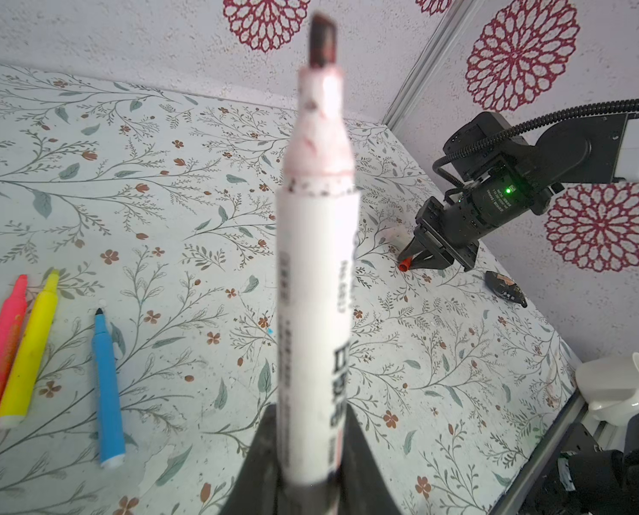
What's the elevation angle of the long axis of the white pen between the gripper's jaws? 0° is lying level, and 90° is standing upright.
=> 49 degrees.
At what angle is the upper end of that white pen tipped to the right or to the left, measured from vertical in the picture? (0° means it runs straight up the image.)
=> To the right by 2 degrees.
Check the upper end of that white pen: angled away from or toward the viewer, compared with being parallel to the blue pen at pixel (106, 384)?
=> Toward the viewer.
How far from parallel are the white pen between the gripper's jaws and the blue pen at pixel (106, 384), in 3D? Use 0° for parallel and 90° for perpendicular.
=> 49 degrees.
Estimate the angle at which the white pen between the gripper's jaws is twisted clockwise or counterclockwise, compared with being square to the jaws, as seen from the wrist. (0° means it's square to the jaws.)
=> Clockwise by 2 degrees.
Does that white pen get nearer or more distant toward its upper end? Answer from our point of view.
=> Nearer.
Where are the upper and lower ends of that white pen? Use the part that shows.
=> (321, 14) and (308, 486)
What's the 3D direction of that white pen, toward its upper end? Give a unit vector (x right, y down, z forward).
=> [0.03, -0.97, -0.24]
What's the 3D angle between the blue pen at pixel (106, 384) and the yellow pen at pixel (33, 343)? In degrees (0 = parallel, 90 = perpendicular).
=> 14 degrees.
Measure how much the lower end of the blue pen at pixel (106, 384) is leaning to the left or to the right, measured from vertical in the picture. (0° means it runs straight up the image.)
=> To the right by 6 degrees.
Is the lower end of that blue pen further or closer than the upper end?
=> Closer.
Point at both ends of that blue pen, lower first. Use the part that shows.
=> (115, 467) and (99, 308)
